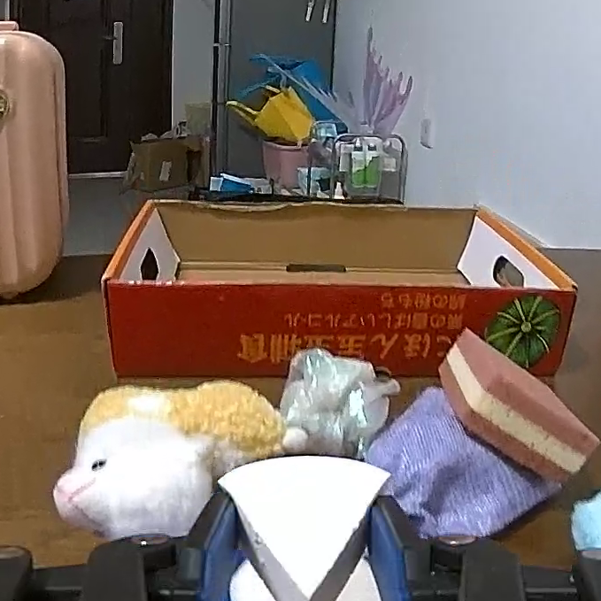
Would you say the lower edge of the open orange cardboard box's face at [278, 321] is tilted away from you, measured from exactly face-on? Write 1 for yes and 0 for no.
1
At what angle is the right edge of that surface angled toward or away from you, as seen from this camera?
3° away from me.
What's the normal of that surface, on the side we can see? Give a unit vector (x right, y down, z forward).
x=0.08, y=0.42, z=-0.91
